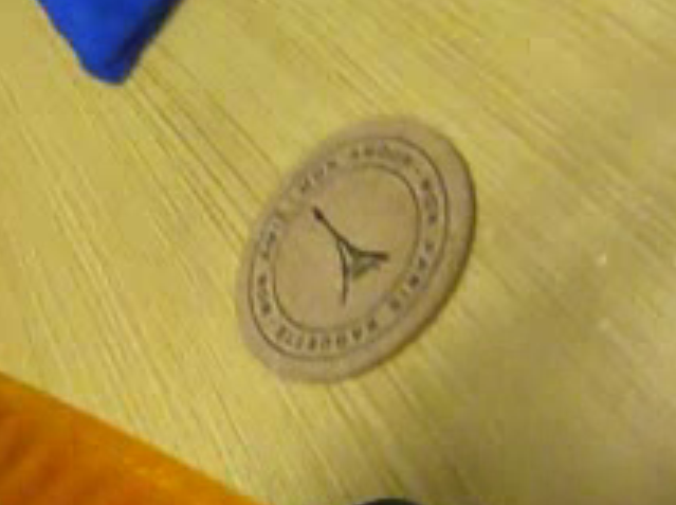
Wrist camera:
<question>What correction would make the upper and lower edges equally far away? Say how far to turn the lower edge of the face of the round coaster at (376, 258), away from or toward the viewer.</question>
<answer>Turn it 15° away from the viewer</answer>
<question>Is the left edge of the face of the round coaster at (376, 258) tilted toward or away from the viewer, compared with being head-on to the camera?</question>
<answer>Away from the viewer</answer>
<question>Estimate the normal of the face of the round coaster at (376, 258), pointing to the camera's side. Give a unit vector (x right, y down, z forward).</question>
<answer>(-0.62, -0.21, -0.76)</answer>
